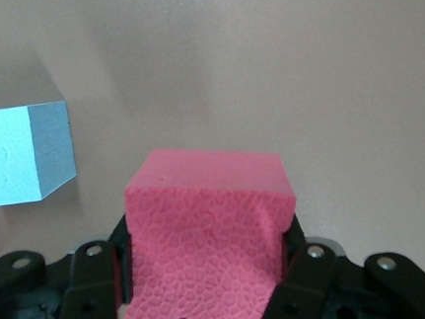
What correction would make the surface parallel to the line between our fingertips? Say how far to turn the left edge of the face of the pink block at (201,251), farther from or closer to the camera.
Turn it farther from the camera by 4°.

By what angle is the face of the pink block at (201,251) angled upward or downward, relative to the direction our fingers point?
Down by 8°.

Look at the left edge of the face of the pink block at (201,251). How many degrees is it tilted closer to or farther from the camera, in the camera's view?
0°.

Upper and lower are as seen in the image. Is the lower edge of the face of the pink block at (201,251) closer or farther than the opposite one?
Farther.

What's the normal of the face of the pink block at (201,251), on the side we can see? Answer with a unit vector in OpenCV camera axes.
x=0.02, y=0.40, z=-0.91

